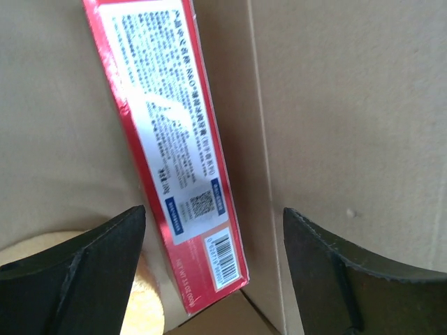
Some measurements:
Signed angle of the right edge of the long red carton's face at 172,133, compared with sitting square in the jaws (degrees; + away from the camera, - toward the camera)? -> 29
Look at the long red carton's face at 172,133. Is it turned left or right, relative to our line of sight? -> right
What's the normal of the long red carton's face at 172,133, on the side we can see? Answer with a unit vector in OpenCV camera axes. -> [0.48, 0.22, -0.85]
